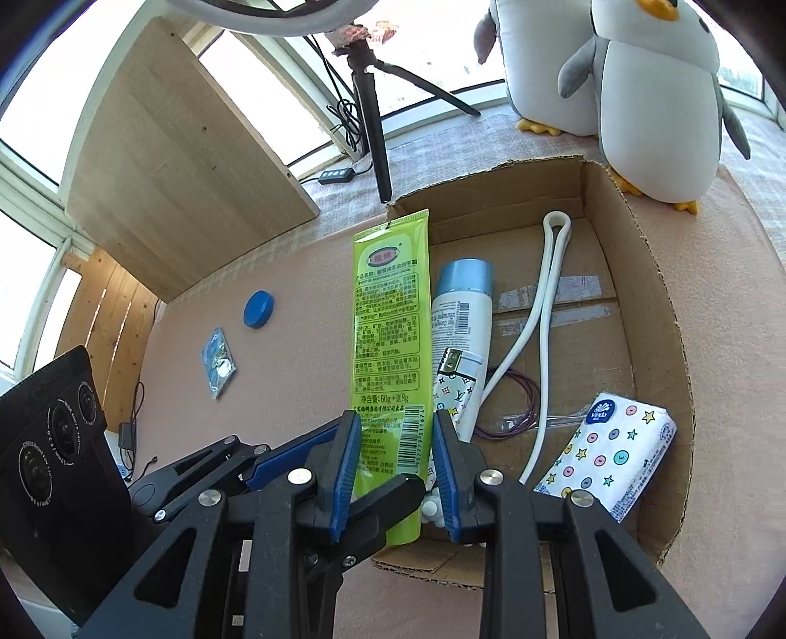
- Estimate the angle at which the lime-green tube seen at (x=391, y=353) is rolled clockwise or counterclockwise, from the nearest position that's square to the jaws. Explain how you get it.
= Ends: upper (x=388, y=209); lower (x=396, y=496)
Axis, lower to upper (right, down, forward): x=-0.03, y=-0.95, z=0.30
Fingers: x=0.00, y=-0.19, z=0.98
Result: CCW by 2 degrees
